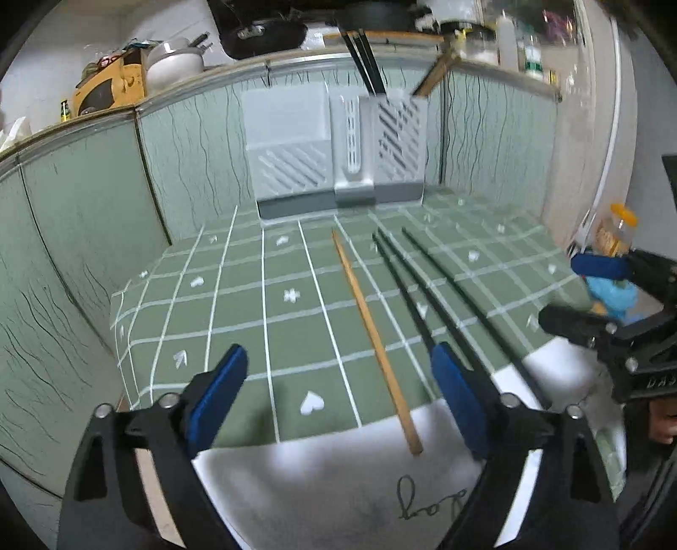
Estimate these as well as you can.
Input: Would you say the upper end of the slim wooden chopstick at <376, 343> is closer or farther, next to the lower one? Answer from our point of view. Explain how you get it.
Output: Ends: upper <332, 230>; lower <418, 454>
Axis, lower to upper (right, down, forward): [-0.21, -0.61, 0.77]
Result: Farther
